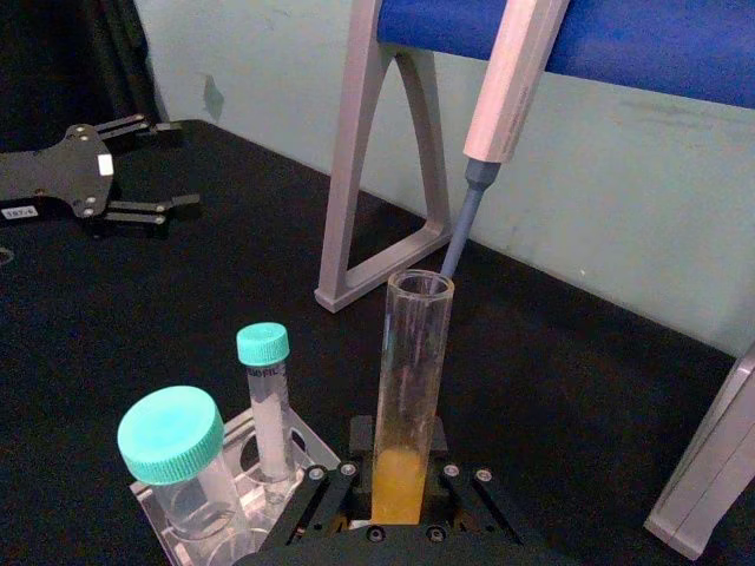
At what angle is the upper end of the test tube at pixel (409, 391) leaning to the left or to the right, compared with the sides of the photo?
To the right by 6°.
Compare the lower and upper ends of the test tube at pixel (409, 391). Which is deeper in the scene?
The lower end.
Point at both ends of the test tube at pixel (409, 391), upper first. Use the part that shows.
(423, 271) and (394, 526)
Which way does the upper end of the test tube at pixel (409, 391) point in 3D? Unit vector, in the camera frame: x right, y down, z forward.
[0.06, -0.91, -0.40]
